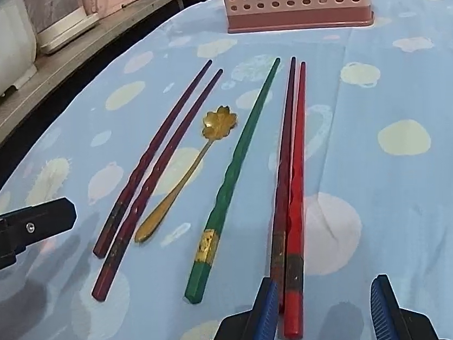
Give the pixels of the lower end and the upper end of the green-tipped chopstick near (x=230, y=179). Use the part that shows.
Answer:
(x=191, y=303) and (x=278, y=58)
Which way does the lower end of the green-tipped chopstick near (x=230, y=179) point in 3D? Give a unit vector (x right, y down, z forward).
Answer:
(-0.26, 0.68, -0.68)
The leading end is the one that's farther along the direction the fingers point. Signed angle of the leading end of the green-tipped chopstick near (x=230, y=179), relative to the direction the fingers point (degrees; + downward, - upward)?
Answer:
-34
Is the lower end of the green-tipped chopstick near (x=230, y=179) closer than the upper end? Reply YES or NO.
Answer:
YES
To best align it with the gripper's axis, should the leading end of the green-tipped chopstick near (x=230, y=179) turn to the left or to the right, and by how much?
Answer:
Turn it to the left by 5°
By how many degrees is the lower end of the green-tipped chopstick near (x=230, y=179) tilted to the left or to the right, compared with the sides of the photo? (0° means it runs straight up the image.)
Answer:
To the left by 20°
